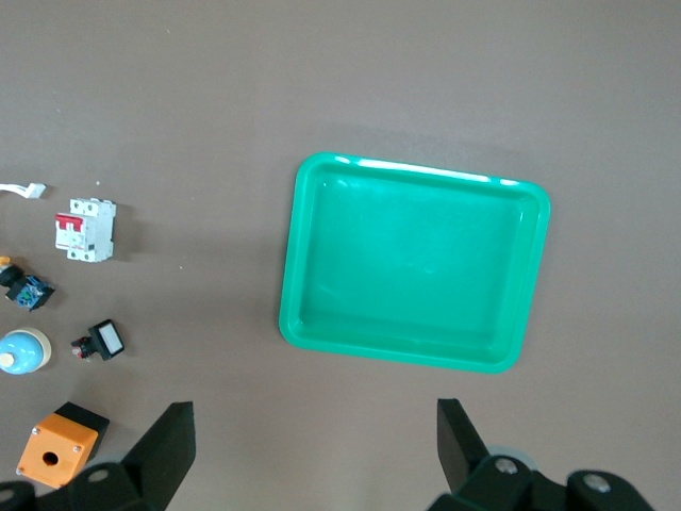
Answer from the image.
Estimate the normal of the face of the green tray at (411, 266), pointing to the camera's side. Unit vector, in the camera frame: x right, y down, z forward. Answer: (-0.02, 0.15, -0.99)
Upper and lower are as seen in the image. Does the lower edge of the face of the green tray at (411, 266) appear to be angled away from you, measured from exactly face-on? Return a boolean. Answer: True
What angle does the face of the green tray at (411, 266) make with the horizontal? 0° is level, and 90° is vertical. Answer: 0°
